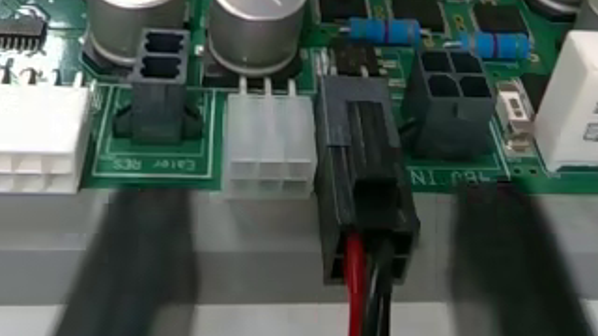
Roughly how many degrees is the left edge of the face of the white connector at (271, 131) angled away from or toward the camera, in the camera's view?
6 degrees toward the camera.
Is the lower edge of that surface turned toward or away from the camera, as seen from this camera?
Toward the camera.
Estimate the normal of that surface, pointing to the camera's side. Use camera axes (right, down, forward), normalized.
[0.10, -0.62, -0.78]
